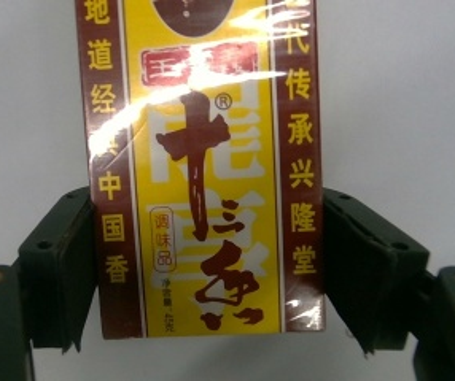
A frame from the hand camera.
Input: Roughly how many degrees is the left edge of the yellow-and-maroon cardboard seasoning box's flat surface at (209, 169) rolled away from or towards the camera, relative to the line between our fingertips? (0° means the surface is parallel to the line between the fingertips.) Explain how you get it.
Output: Normal (right, down, forward): [0.12, 0.13, -0.98]
Line between the fingertips: [0.99, 0.00, 0.17]
Result: 3 degrees away from the camera
